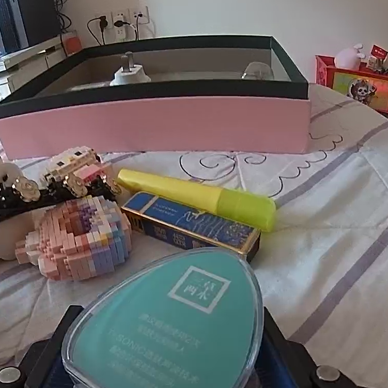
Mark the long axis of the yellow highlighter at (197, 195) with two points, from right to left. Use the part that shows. (276, 218) and (118, 175)
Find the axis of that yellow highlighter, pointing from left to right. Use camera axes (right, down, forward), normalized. (0.87, 0.23, -0.43)
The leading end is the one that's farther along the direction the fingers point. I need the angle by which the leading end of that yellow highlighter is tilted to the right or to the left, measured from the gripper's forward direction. Left by 57 degrees
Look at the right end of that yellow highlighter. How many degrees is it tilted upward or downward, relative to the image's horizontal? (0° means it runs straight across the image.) Down by 15 degrees
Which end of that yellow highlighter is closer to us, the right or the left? Right
